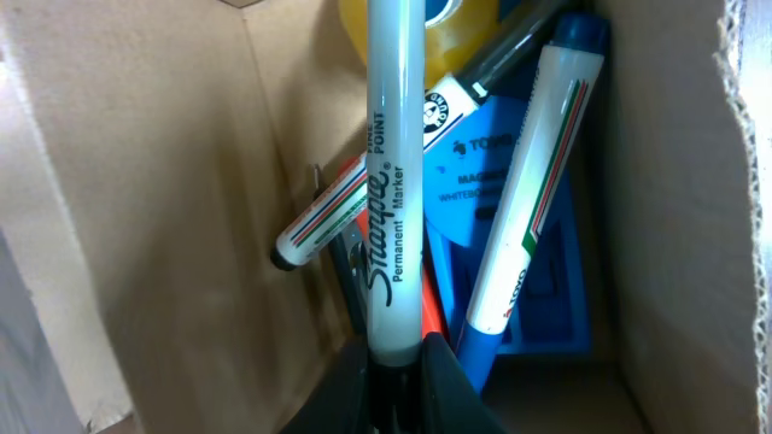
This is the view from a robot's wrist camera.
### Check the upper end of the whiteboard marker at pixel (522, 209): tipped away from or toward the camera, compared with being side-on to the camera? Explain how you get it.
Ends: upper (585, 14); lower (464, 384)
Axis, lower to upper (right, down, forward): x=0.16, y=-0.90, z=-0.41
Result: Toward.

